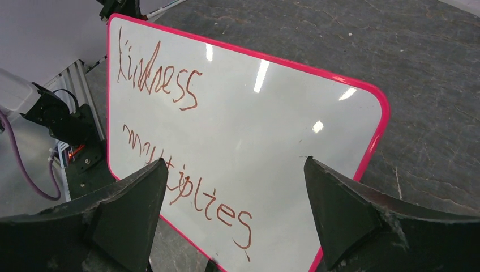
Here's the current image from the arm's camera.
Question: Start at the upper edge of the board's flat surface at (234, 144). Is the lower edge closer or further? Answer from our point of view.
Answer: Further.

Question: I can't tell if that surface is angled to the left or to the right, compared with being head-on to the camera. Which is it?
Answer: To the left.

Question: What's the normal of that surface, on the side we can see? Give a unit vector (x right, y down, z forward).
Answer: [-0.58, 0.20, -0.79]

